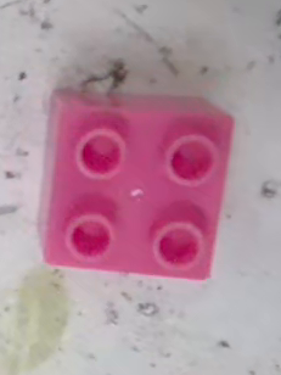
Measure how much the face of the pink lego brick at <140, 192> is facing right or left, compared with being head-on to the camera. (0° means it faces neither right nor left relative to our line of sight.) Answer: 11° right.
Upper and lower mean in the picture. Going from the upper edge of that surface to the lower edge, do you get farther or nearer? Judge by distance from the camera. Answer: Farther.
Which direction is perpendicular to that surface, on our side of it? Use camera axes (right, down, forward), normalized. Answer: (0.19, 0.24, -0.95)
